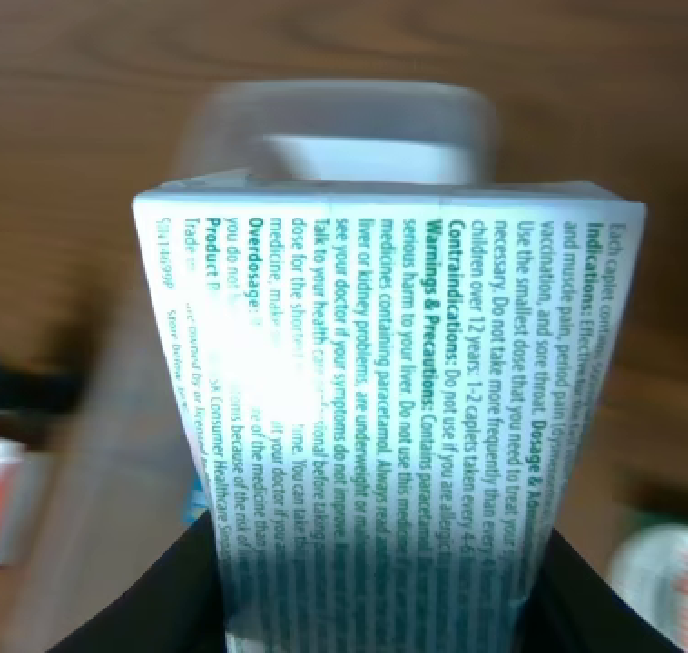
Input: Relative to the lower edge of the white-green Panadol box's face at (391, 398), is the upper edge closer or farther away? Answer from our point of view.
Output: closer
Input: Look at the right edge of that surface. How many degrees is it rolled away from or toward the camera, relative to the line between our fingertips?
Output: 3 degrees toward
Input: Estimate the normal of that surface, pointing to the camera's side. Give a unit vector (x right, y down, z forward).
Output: (-0.11, 0.29, -0.95)
